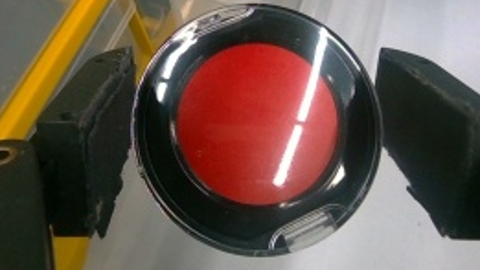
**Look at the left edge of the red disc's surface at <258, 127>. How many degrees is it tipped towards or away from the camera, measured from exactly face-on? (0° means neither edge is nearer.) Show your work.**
Normal (right, down, forward): x=0.03, y=-0.11, z=-0.99
Result: 4 degrees towards.

